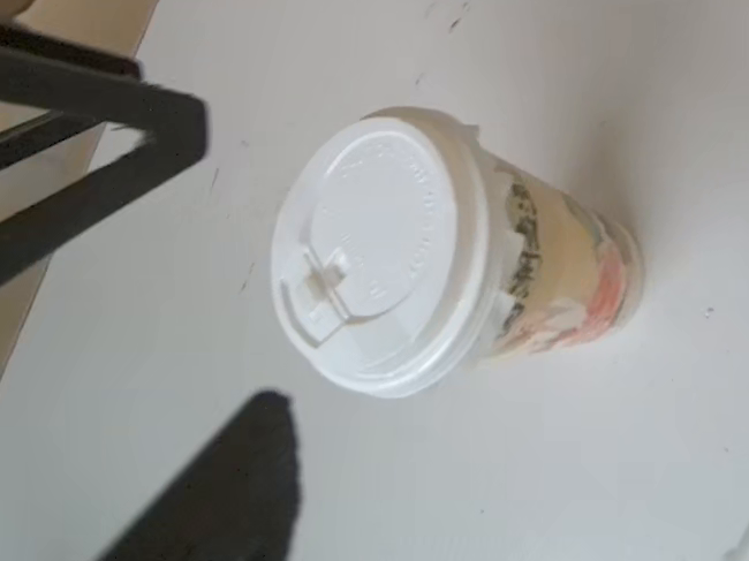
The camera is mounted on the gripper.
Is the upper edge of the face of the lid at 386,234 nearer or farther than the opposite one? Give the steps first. Normal (right, down, forward): (-0.61, -0.13, -0.78)
Result: Farther.
